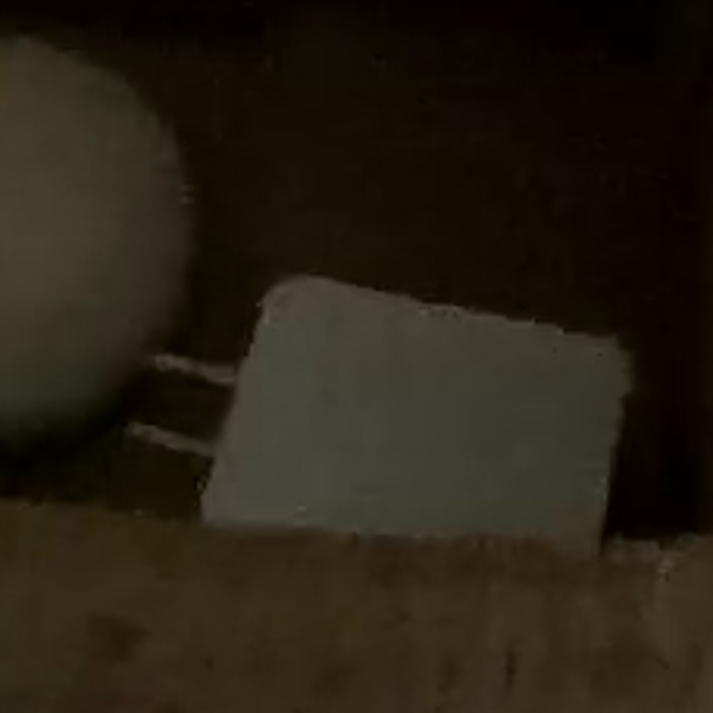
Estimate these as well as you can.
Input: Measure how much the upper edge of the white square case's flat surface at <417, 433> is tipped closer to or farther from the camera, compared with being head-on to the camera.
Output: Farther from the camera by 20 degrees.
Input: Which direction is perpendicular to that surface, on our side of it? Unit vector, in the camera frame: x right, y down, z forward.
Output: (-0.02, -0.38, -0.93)
